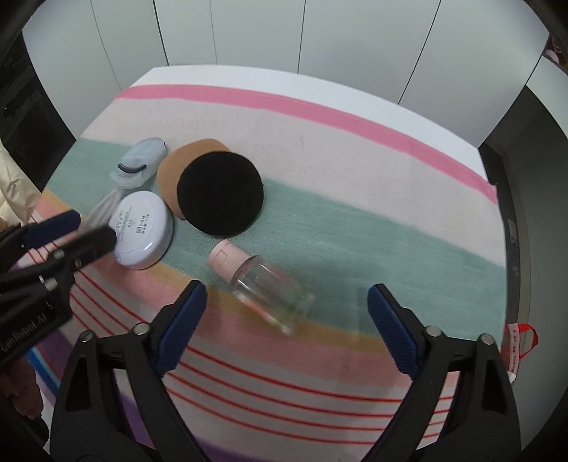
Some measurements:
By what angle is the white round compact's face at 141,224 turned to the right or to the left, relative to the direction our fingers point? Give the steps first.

Normal (right, down, forward): x=0.07, y=-0.38, z=-0.92
Fingers: x=0.00, y=-0.29, z=0.96
Result: Right by 5 deg

